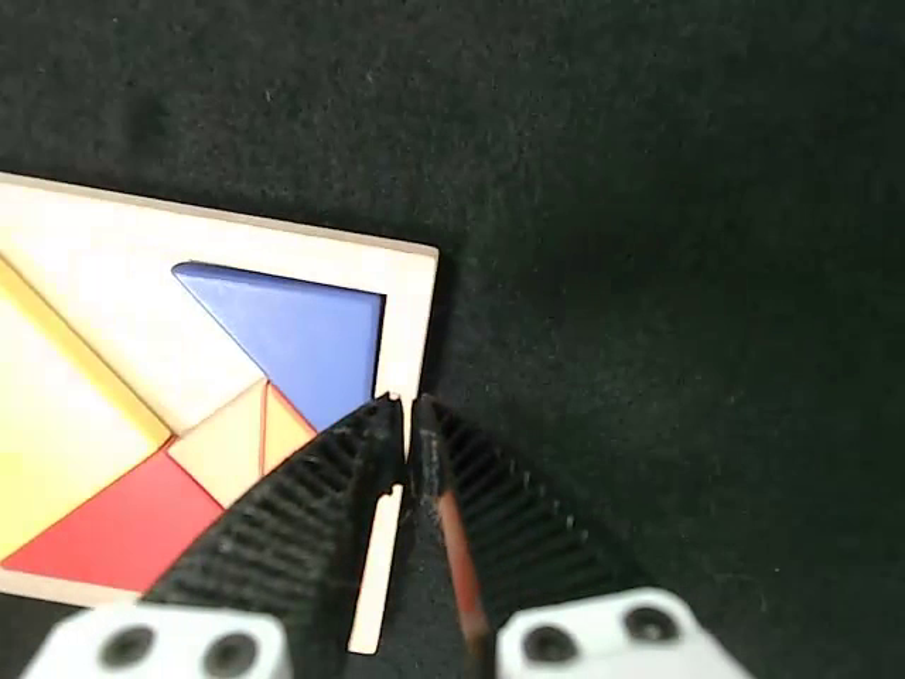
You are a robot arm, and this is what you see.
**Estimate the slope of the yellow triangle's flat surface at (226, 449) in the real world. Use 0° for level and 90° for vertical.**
2°

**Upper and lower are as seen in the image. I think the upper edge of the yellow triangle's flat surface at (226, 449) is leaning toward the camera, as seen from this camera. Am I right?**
yes

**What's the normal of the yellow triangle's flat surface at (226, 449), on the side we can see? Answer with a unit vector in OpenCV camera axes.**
[-0.03, 0.35, -0.94]

